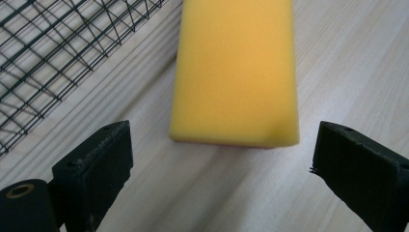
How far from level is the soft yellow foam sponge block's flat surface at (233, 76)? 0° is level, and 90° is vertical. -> 3°.
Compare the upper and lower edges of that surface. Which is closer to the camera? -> Lower.
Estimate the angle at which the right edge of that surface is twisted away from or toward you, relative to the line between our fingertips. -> 4° away.
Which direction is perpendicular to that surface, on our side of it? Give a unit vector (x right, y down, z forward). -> (0.06, -0.21, -0.98)
